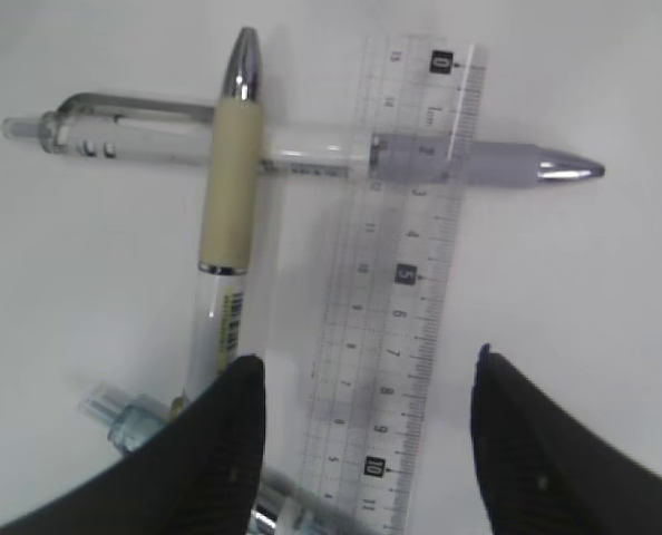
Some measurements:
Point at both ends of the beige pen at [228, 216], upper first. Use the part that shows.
[246, 27] and [209, 401]
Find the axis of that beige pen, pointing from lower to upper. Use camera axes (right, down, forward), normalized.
[0.11, -0.98, -0.13]
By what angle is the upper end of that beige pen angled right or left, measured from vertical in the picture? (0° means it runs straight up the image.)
6 deg right.
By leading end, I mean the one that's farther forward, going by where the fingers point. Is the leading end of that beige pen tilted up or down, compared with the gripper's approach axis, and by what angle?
74 deg up.
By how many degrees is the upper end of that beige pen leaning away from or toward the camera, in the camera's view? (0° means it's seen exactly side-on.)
4 deg toward.
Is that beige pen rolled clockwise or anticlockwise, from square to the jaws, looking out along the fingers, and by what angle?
7 deg clockwise.
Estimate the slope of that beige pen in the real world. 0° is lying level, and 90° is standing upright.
2 deg.
